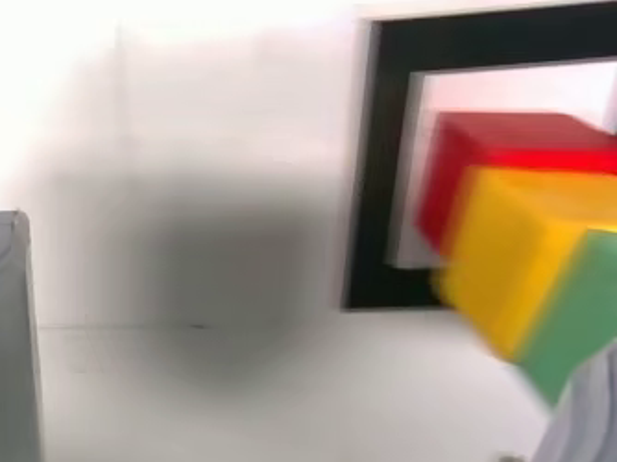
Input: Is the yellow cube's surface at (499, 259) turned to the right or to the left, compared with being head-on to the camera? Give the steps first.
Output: Normal (right, down, forward): (-0.97, -0.06, -0.25)
Result: Left.
